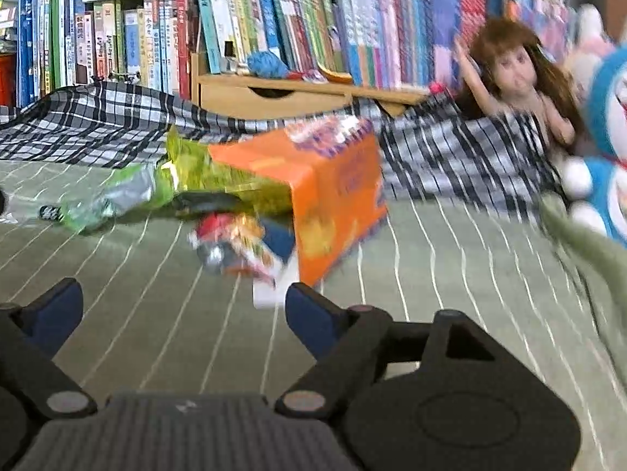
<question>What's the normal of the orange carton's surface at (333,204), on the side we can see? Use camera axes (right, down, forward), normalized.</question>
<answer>(0.83, 0.25, -0.51)</answer>
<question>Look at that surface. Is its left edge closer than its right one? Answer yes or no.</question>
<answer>Yes.</answer>
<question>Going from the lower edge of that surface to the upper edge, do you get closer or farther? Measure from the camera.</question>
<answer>Closer.</answer>
